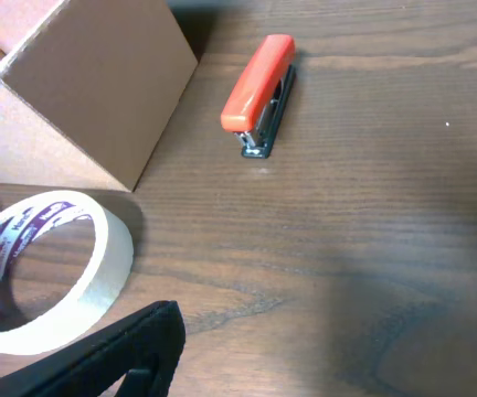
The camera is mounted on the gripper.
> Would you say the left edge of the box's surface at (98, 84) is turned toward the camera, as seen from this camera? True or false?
true
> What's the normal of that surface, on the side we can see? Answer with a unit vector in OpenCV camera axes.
(0.87, 0.11, -0.47)
